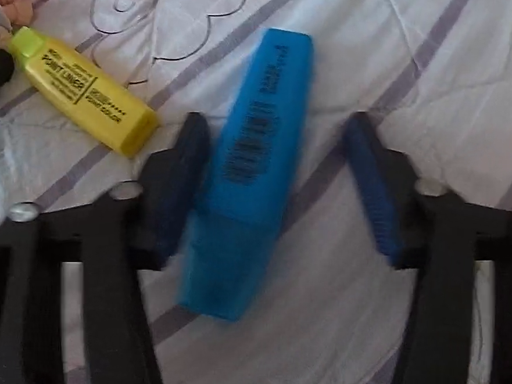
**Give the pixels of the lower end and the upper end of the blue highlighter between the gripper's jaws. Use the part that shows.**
(210,316) and (289,30)

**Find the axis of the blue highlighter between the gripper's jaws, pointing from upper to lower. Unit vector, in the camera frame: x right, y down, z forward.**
[-0.24, 0.94, -0.26]

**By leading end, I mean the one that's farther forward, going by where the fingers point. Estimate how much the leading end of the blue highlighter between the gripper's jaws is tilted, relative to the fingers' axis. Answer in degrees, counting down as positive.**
-34

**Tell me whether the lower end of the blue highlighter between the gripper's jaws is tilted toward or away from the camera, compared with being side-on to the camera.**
Toward

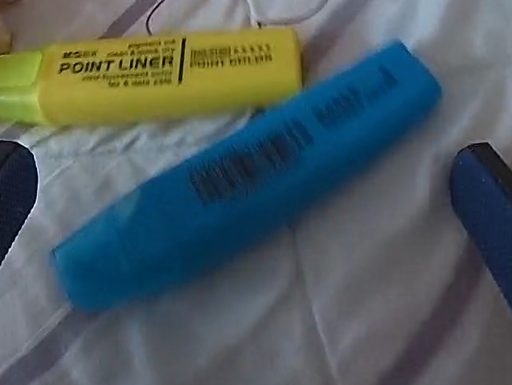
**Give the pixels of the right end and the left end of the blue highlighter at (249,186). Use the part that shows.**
(425,65) and (63,289)

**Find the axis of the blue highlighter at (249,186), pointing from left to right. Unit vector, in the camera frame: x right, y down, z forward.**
[0.84, -0.54, 0.03]

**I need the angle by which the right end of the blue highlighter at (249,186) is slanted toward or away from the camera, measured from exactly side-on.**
Away by 2°

